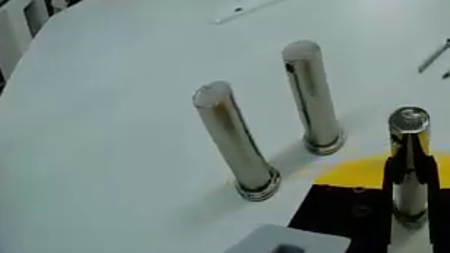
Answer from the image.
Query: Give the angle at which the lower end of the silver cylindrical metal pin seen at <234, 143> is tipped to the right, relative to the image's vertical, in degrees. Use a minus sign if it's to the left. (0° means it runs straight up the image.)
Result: 28
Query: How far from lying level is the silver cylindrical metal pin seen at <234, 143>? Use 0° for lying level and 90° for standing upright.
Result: 88 deg
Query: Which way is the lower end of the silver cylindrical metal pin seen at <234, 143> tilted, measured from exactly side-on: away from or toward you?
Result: away
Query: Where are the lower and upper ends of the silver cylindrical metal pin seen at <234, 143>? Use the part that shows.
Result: <266, 198> and <206, 85>
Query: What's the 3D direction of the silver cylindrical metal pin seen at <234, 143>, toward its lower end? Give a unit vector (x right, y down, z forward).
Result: (0.35, 0.73, 0.59)
